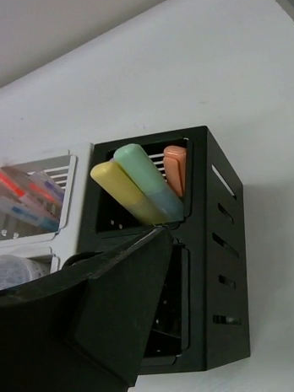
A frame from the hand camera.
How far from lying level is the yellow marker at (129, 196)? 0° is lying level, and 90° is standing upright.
64°

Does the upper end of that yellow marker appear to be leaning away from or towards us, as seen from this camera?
Towards

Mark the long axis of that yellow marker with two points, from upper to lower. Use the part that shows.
(97, 163) and (160, 226)

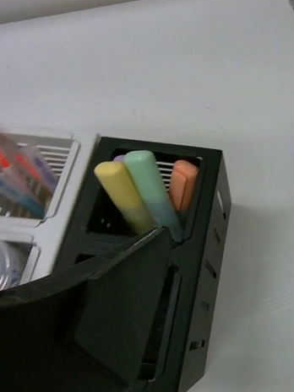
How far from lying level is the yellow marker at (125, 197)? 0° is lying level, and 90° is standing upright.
64°

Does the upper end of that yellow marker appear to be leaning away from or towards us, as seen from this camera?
Towards

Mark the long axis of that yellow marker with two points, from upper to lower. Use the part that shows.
(105, 161) and (145, 231)

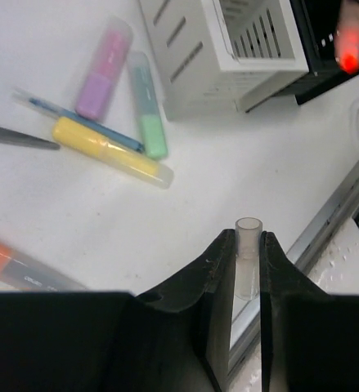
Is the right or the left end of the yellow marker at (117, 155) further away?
Right

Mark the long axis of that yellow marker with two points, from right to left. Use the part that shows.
(171, 182) and (55, 125)

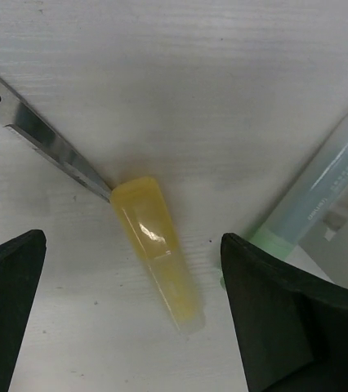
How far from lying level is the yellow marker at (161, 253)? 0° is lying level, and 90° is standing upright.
4°

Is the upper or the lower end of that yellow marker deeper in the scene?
Lower

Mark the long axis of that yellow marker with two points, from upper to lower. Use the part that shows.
(127, 182) and (197, 329)

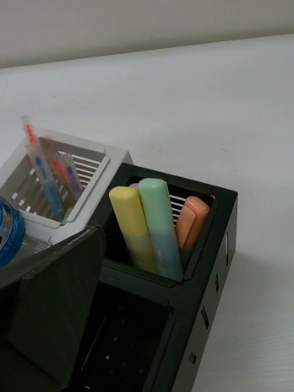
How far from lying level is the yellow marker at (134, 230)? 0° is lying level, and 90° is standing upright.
64°

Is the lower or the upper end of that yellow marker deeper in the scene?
Lower

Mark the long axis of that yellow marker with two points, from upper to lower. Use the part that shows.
(120, 186) and (149, 275)

